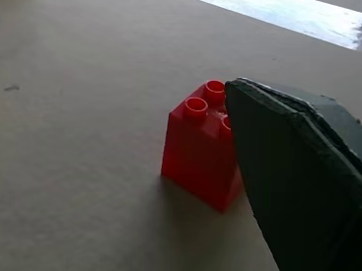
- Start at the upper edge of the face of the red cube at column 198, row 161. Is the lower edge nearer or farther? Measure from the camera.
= Farther
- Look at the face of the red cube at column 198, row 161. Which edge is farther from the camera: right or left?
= Left
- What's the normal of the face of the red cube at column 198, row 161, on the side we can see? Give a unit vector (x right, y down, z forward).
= x=-0.54, y=0.53, z=-0.66
